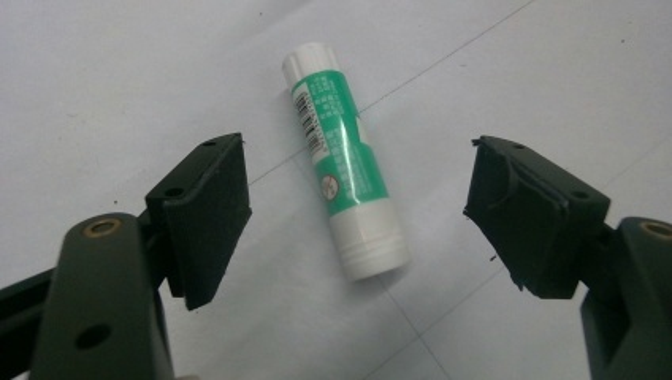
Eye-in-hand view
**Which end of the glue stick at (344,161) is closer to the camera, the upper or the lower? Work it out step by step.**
Ends: upper (302,45); lower (384,273)
Axis, lower to upper (right, down, forward): (-0.33, -0.93, 0.16)
Result: lower

